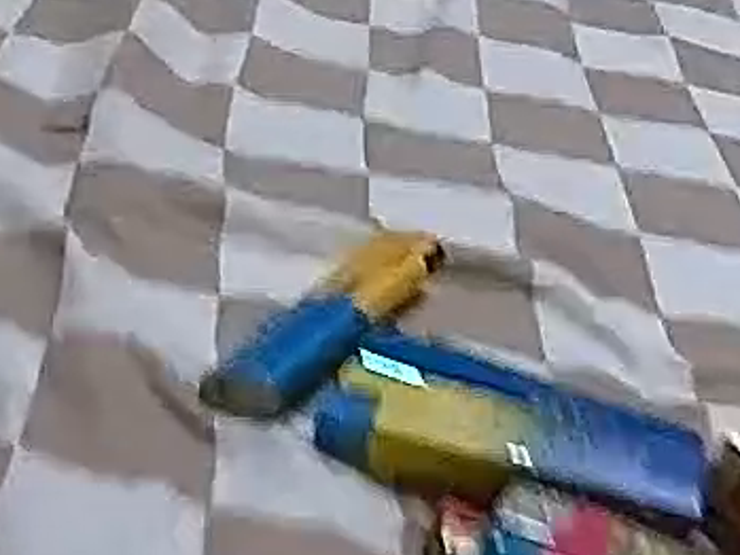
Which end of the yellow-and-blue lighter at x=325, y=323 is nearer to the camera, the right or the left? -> left
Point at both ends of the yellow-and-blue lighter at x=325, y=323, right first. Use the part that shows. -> x=432, y=230 and x=220, y=418
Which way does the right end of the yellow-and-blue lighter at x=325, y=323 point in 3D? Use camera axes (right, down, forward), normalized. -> [0.48, -0.42, 0.77]
